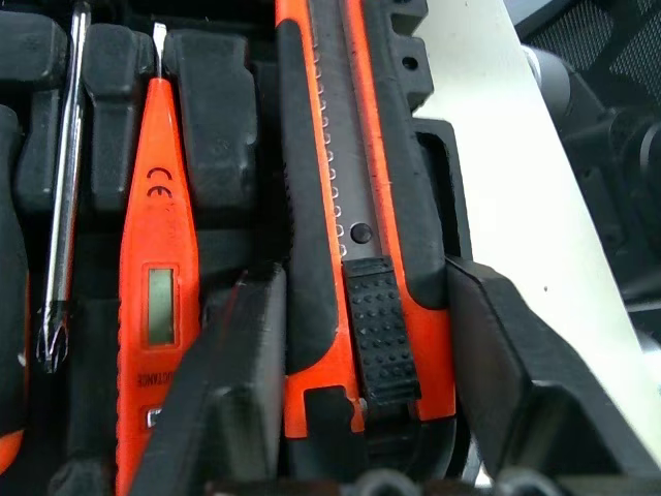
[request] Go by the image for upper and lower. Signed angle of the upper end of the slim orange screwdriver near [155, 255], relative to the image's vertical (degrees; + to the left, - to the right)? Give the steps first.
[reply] Ends: upper [168, 26]; lower [145, 492]
Result: -3
